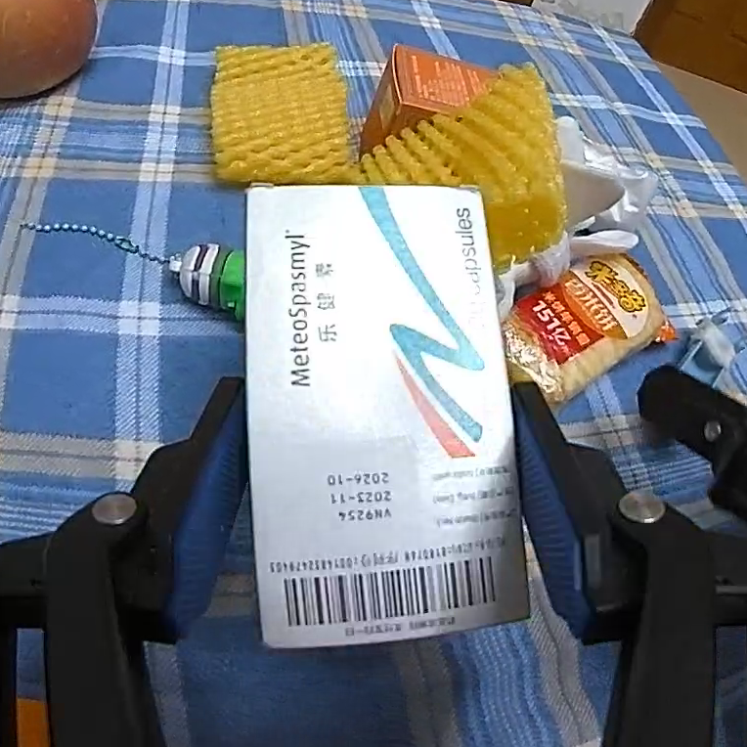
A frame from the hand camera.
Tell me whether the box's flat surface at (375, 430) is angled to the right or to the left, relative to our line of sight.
to the right
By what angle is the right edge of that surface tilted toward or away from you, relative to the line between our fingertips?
8 degrees away from me
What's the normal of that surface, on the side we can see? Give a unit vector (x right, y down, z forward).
x=0.14, y=-0.19, z=-0.97
